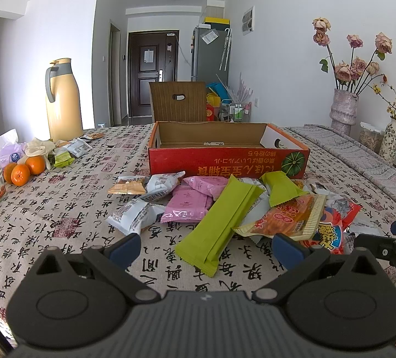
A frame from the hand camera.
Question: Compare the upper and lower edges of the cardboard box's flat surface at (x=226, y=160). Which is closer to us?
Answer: the upper edge

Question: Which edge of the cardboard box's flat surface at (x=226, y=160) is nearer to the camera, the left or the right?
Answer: the left edge

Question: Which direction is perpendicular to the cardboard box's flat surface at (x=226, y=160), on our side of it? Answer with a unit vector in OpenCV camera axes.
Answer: (0.12, 0.50, -0.86)

